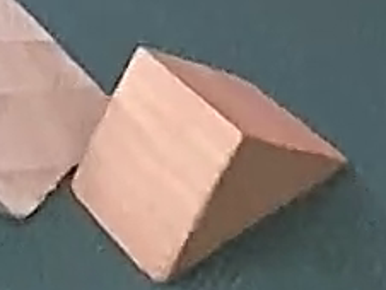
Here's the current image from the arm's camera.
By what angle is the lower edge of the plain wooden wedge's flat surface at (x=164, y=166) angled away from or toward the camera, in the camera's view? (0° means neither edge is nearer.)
toward by 11°
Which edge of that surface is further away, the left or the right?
left
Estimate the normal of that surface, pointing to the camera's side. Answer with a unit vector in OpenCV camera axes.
[-0.69, -0.15, -0.71]
